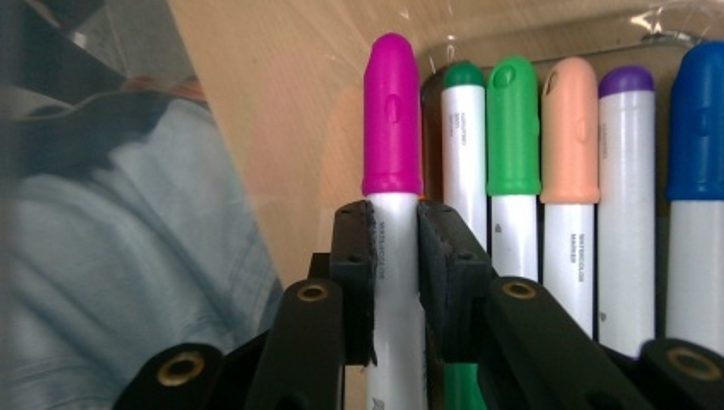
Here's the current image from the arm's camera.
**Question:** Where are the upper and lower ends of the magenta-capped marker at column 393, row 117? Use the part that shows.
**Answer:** column 396, row 33 and column 390, row 194

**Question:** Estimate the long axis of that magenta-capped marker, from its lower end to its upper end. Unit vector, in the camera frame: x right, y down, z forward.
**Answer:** x=0.05, y=-0.99, z=0.11

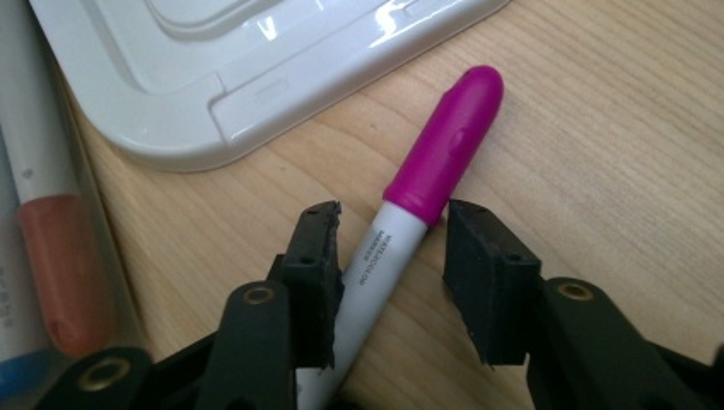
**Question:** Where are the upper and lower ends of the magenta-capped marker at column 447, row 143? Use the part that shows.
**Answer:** column 492, row 67 and column 405, row 212

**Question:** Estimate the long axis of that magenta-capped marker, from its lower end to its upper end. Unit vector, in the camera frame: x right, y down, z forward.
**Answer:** x=0.52, y=-0.86, z=-0.02

